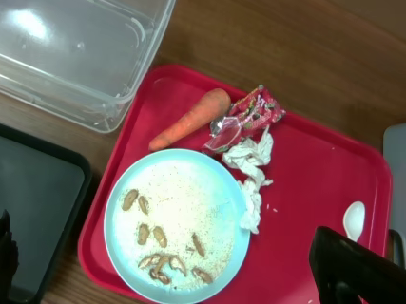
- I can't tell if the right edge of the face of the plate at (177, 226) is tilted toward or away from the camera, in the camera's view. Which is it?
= Away from the camera.
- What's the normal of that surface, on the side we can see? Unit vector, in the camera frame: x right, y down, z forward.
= x=0.32, y=-0.18, z=-0.93
